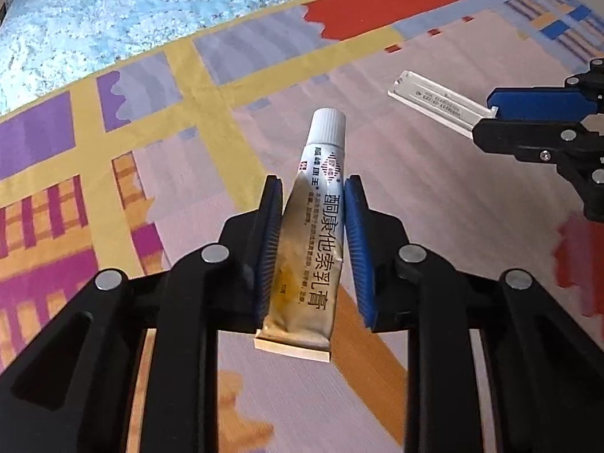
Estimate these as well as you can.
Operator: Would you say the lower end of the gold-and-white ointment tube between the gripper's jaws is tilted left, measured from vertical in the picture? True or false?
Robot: True
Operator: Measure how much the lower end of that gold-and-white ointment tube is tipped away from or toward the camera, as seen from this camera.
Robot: Toward the camera by 28 degrees
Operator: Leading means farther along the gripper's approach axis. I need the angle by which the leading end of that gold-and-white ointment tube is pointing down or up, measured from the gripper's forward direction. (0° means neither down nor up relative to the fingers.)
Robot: Up by 29 degrees
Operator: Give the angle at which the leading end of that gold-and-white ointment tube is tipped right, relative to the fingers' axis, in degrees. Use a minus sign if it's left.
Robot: 9
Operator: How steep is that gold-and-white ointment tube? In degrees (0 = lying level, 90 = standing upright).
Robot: 3 degrees
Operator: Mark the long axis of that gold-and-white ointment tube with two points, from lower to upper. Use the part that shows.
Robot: (292, 357) and (330, 108)
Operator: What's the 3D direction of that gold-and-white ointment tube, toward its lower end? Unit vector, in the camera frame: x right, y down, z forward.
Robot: [-0.15, 0.89, -0.42]
